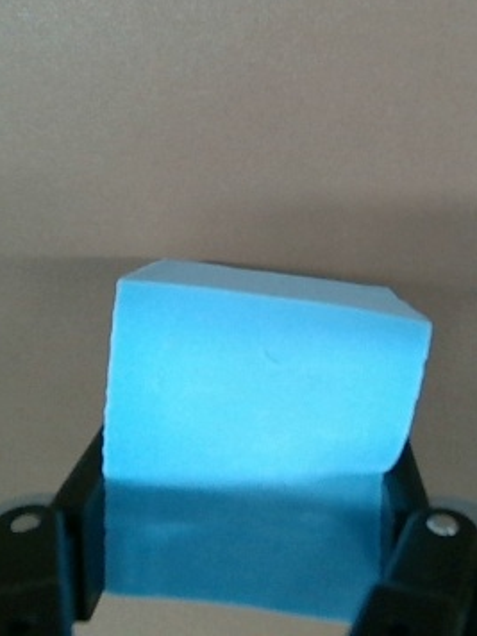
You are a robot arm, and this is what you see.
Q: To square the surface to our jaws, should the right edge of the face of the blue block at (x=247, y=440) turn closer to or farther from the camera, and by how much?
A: Turn it 1° closer to the camera
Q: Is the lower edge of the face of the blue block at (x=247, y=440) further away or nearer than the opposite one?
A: Further away
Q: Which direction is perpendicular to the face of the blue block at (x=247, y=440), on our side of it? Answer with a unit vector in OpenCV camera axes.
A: [-0.07, 0.22, -0.97]
